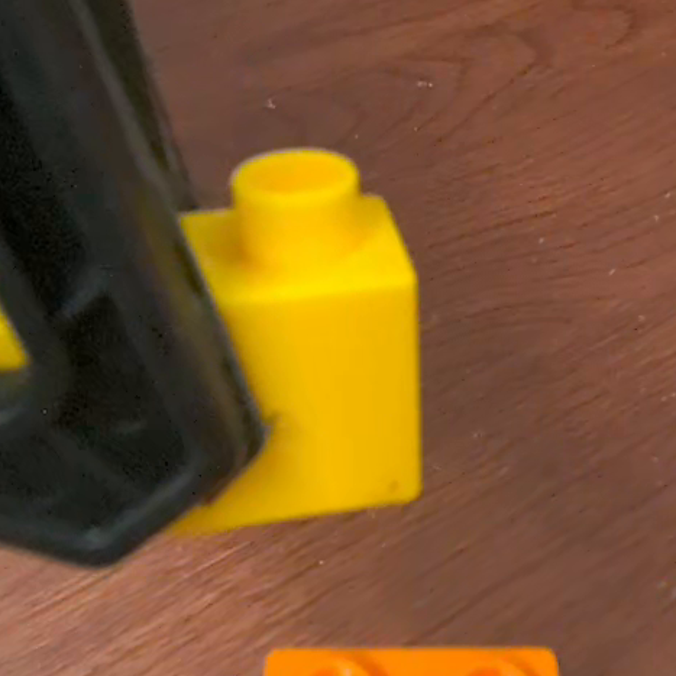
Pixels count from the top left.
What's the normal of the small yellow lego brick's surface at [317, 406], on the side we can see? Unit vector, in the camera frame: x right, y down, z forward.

(0.17, 0.43, -0.89)

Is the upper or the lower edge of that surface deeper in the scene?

the lower edge

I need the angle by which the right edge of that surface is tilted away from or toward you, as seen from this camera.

away from me by 10°

